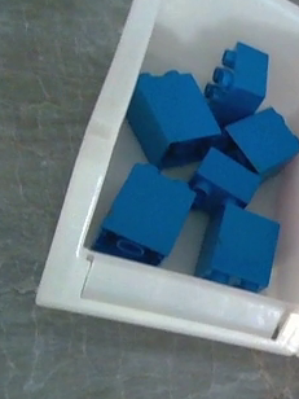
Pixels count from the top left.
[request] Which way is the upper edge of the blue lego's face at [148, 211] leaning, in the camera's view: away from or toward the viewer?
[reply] Away.
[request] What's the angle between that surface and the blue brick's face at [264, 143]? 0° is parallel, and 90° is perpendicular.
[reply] 2 degrees.
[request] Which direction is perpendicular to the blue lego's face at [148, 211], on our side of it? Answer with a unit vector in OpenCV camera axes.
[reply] x=0.25, y=-0.42, z=-0.87
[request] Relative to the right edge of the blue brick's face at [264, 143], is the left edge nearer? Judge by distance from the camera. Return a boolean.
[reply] True
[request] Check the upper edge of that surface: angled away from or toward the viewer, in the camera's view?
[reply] Away.
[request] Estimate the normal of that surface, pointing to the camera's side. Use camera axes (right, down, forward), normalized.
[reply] x=0.27, y=-0.40, z=-0.87
